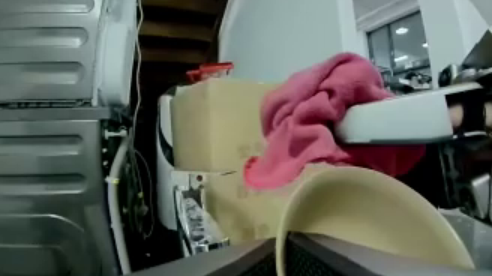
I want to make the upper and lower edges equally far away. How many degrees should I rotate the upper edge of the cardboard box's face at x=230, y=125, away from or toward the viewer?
turn it away from the viewer by 1°

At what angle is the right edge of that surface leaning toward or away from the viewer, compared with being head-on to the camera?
away by 16°

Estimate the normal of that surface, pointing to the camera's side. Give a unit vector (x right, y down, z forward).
x=0.33, y=0.07, z=-0.94

